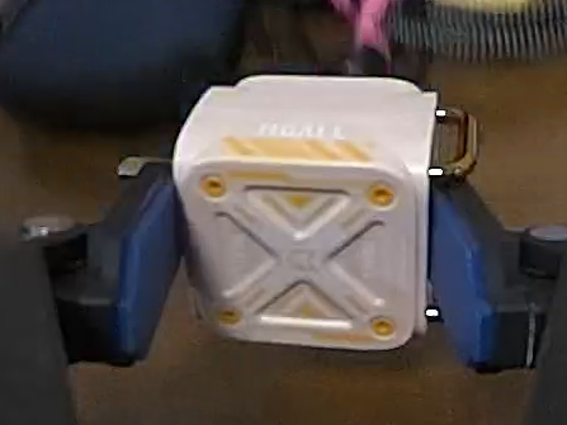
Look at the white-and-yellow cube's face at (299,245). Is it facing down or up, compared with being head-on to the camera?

Down.

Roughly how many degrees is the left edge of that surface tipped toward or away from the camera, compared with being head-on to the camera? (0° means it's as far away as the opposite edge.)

13 deg away from the camera.

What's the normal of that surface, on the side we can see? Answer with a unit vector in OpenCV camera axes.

(-0.19, 0.59, -0.78)

